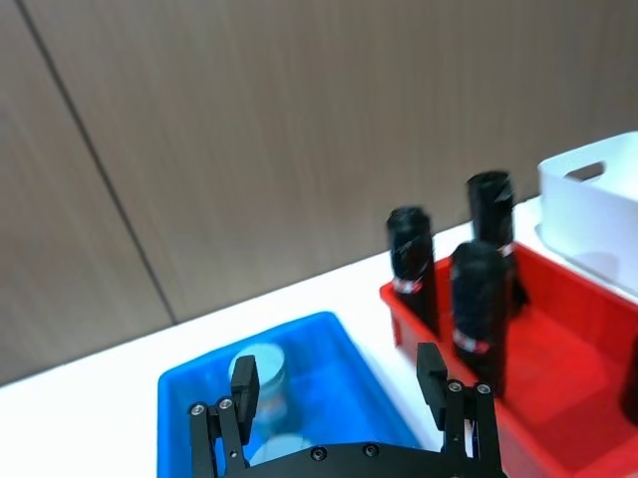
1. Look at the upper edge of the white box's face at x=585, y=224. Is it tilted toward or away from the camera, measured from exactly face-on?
toward the camera
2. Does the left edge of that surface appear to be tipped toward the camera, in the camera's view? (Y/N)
N
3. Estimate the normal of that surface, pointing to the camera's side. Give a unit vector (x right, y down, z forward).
(-0.91, 0.38, -0.18)
